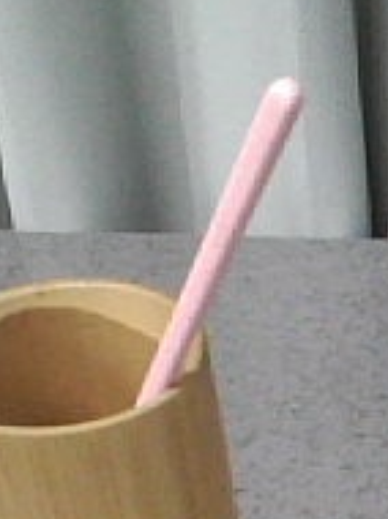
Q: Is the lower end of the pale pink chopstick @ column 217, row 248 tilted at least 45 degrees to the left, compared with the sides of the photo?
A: No.
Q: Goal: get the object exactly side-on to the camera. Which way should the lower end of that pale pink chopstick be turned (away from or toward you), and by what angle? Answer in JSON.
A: {"turn": "toward", "degrees": 39}
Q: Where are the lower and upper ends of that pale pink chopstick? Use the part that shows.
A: column 145, row 409 and column 291, row 79
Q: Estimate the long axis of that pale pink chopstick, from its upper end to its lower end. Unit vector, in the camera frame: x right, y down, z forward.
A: (-0.32, 0.70, 0.63)
